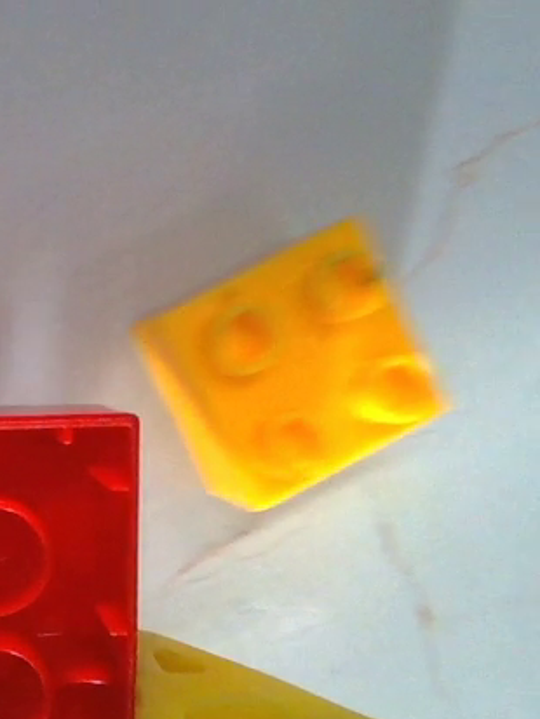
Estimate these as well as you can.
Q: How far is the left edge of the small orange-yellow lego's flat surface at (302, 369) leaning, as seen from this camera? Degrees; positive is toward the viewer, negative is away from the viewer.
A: 25
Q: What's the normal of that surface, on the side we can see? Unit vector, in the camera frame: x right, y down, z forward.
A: x=0.38, y=-0.02, z=-0.92
